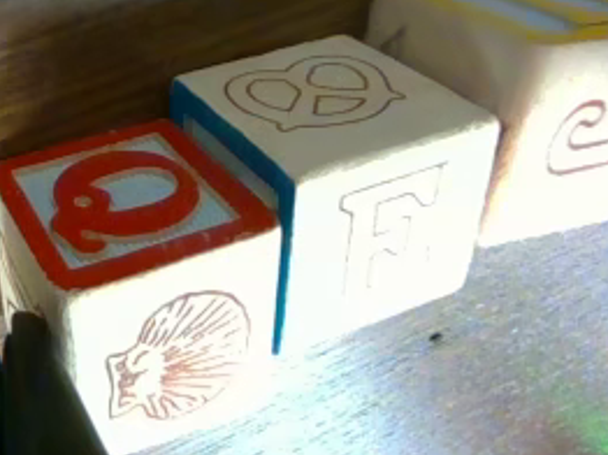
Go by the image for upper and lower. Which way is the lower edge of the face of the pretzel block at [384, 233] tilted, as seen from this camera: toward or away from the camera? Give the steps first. Normal (right, down, forward): x=0.57, y=0.52, z=-0.64
Result: away
